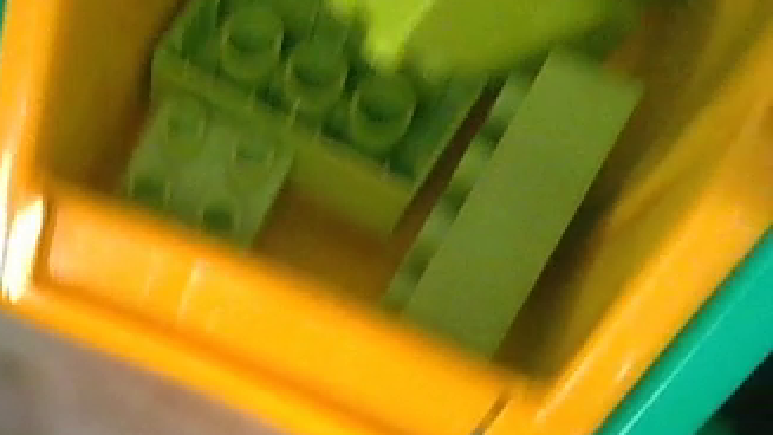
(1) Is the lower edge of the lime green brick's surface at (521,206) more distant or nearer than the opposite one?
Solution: Nearer
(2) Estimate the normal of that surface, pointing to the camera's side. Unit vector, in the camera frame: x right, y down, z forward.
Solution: x=0.21, y=-0.46, z=-0.86
